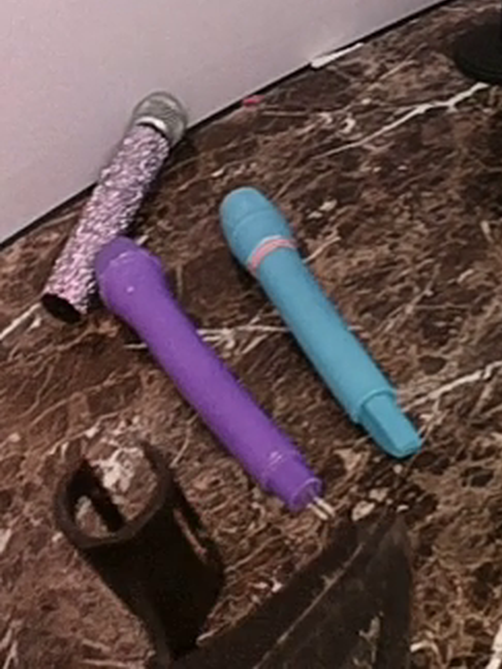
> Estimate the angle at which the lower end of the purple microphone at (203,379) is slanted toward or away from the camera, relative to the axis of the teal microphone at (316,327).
0°.
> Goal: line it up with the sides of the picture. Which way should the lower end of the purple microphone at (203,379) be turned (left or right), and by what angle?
Turn it 39° left.
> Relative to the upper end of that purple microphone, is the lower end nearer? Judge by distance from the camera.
Yes.
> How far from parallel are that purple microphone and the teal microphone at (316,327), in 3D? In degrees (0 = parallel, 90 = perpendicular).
10°.
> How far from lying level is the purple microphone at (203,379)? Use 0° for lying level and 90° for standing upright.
4°.
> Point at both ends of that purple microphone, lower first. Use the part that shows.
(312,502) and (105,245)
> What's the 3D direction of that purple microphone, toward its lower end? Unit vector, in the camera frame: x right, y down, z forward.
[0.56, 0.61, -0.56]
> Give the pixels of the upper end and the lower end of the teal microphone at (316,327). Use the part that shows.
(231,192) and (411,455)
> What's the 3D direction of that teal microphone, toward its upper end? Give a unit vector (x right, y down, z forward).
[-0.42, -0.70, 0.58]
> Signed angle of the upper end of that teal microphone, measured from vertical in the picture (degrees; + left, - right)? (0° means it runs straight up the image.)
34
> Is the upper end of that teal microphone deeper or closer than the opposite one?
Deeper.
